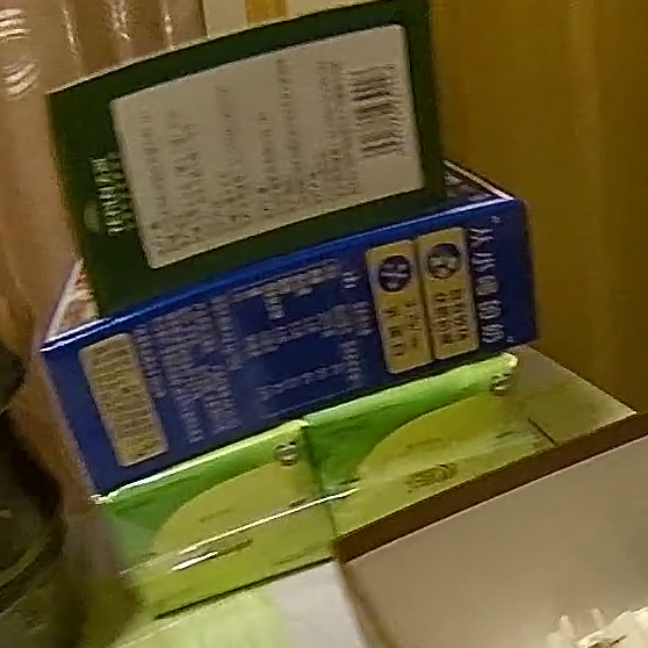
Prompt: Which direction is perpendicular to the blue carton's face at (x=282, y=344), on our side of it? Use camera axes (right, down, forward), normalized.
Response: (0.17, 0.32, -0.93)

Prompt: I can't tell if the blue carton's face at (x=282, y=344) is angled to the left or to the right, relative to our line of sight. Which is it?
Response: To the right.

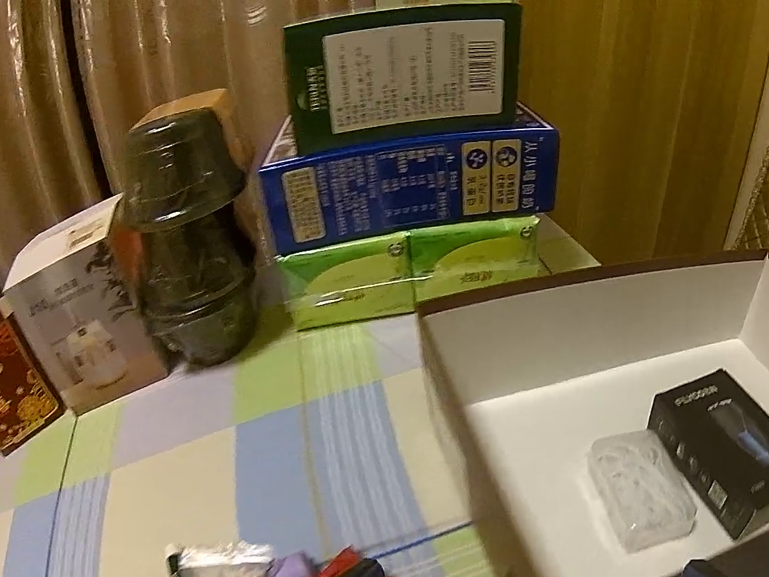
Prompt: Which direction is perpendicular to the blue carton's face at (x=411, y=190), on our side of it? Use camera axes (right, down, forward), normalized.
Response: (0.09, 0.52, -0.85)

